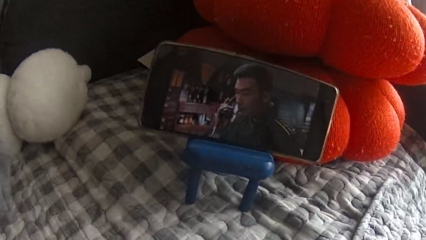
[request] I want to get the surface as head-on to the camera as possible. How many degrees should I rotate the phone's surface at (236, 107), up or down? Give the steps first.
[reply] Normal (right, down, forward): (0.07, 0.00, -1.00)
Result: Turn it 3° down
